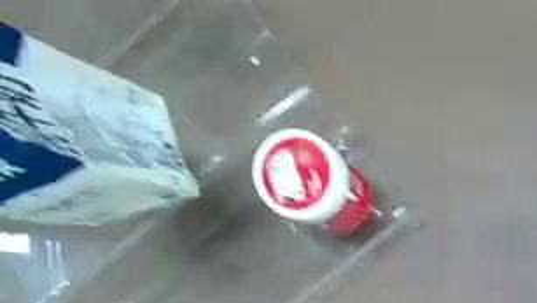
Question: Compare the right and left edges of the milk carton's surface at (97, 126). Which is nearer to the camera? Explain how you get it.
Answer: Normal (right, down, forward): [0.82, -0.44, -0.38]
Result: left

